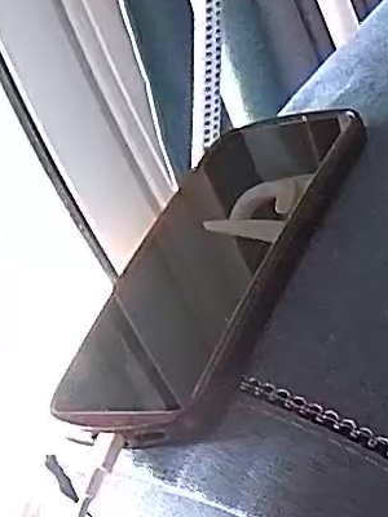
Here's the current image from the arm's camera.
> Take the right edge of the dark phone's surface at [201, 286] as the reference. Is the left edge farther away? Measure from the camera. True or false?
true
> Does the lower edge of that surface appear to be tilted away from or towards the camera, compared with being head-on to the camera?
towards
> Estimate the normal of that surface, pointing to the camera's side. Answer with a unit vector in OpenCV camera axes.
[-0.42, -0.76, -0.50]
